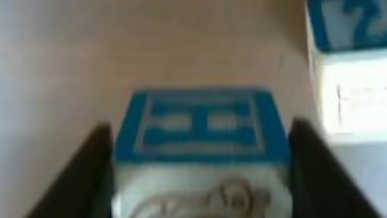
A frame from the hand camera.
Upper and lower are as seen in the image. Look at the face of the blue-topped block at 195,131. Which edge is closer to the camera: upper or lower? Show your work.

Normal (right, down, forward): x=-0.01, y=-0.87, z=-0.49
Result: Lower

